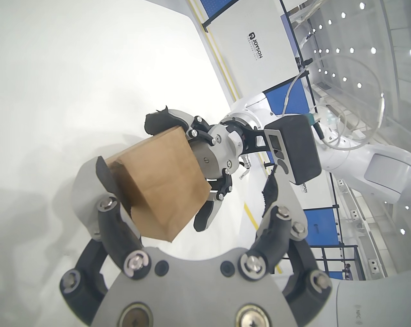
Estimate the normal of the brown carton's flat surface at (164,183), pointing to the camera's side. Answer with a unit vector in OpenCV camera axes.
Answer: (0.75, -0.16, -0.65)
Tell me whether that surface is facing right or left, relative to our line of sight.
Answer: Right.
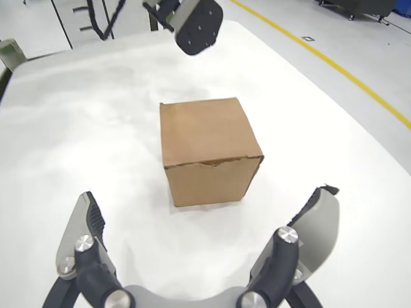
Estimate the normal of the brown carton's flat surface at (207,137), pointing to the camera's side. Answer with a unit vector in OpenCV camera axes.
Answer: (0.01, -0.61, -0.79)
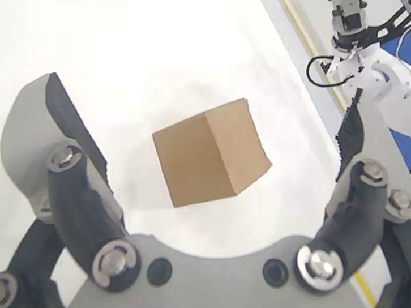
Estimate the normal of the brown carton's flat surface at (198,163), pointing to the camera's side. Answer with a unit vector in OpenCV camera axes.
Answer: (-0.54, 0.33, -0.77)
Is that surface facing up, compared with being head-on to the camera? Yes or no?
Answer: No.
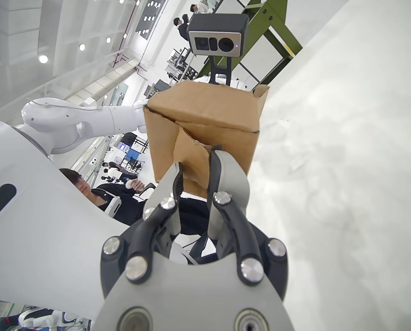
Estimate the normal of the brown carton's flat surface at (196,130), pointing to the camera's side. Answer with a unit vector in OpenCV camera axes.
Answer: (-0.20, 0.50, -0.84)
